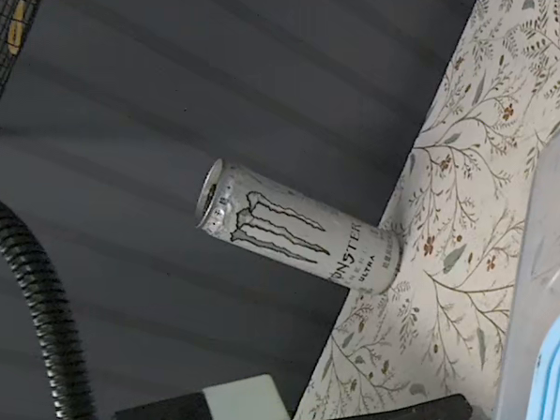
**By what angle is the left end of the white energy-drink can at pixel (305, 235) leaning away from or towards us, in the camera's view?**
towards by 16°

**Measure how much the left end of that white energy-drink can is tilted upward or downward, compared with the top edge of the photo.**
up by 23°

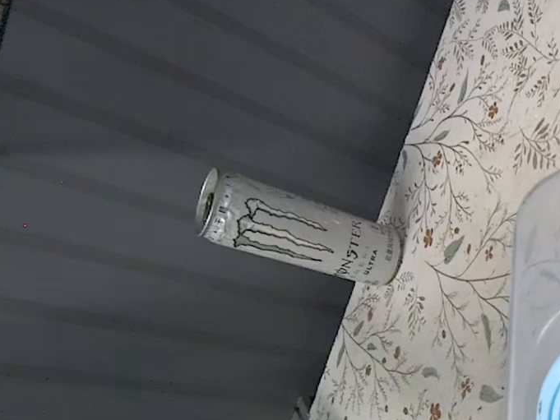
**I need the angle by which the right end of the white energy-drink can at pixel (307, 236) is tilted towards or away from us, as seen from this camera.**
away by 16°

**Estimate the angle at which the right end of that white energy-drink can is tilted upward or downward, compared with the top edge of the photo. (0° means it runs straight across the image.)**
down by 18°

